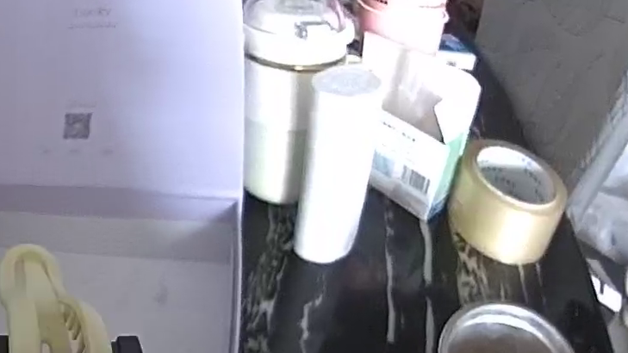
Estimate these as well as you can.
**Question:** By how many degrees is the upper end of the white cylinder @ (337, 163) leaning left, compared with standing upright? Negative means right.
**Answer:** 1

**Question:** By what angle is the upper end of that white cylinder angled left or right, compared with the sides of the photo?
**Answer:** right by 9°

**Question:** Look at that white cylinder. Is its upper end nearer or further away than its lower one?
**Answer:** nearer

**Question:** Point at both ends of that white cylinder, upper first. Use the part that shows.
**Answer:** (349, 63) and (319, 263)

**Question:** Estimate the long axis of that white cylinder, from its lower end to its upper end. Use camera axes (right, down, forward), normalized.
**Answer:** x=0.12, y=-0.82, z=-0.56

